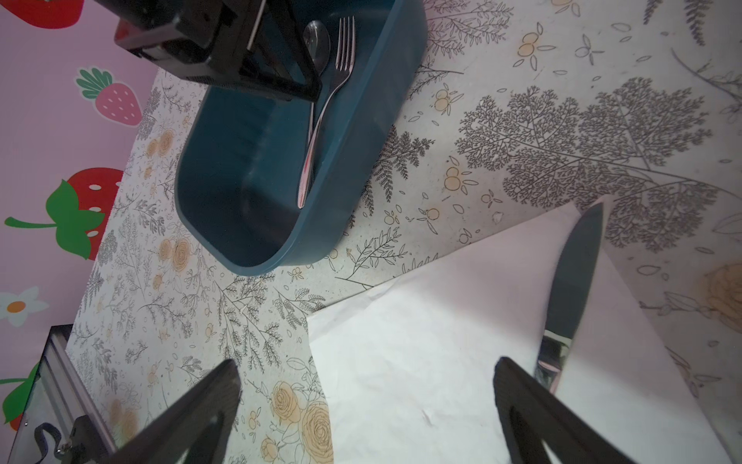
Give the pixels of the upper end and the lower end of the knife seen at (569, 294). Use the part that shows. (595, 201) and (543, 388)
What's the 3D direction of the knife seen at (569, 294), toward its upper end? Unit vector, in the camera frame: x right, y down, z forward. x=0.32, y=-0.95, z=0.03
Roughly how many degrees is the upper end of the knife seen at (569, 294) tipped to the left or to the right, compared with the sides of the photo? to the right by 15 degrees
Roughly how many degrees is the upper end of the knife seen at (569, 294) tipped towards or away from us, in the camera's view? away from us by 3 degrees
